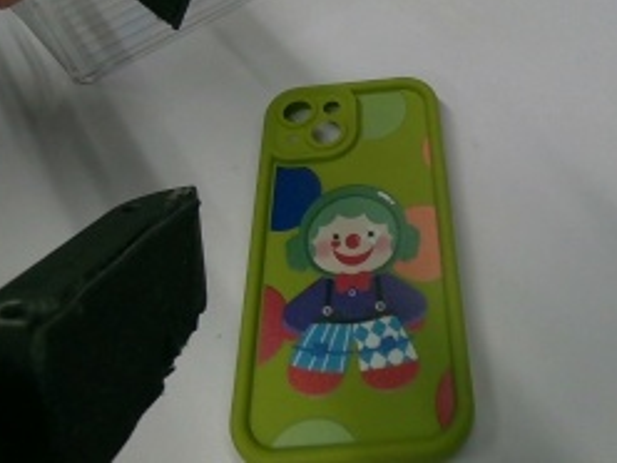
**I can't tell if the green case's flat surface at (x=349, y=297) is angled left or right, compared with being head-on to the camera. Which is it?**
left

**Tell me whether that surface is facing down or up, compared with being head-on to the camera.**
up

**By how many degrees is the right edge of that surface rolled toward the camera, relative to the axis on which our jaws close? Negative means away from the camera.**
4

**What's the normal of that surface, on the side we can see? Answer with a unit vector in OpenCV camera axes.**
(-0.22, -0.46, -0.86)

